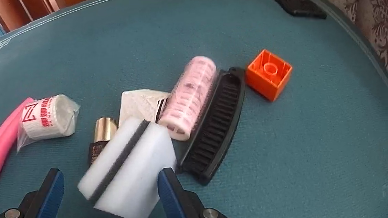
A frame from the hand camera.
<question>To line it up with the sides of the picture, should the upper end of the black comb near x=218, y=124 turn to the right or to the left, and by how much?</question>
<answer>turn it 20° left</answer>
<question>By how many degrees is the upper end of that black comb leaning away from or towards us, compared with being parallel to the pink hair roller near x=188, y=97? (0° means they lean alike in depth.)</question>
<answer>2° away</answer>
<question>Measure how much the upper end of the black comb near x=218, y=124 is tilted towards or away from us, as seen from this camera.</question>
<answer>36° away</answer>
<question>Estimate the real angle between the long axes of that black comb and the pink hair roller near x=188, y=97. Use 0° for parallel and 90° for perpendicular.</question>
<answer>2°</answer>
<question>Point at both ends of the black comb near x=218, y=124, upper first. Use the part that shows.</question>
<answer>x=236, y=66 and x=194, y=180</answer>
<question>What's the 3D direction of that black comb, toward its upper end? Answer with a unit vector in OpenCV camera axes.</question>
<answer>x=0.36, y=-0.75, z=0.56</answer>
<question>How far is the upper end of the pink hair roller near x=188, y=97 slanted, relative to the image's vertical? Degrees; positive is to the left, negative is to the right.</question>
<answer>-26</answer>
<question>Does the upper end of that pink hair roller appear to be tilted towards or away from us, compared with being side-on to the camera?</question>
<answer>away</answer>
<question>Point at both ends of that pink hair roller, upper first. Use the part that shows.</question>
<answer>x=207, y=57 and x=168, y=136</answer>
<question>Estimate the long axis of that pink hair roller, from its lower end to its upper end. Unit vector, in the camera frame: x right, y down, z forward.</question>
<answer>x=0.37, y=-0.77, z=0.53</answer>
